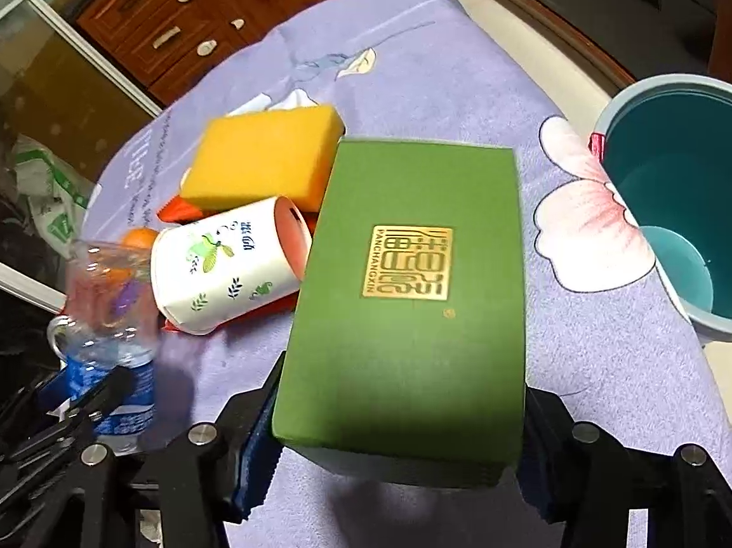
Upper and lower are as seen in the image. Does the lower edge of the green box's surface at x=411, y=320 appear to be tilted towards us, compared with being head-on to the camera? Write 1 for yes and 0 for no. 1
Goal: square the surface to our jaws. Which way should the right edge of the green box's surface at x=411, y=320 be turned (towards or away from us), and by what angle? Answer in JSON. {"turn": "away", "degrees": 8}
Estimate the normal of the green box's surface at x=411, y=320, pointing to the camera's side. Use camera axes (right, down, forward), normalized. (-0.20, -0.43, -0.88)
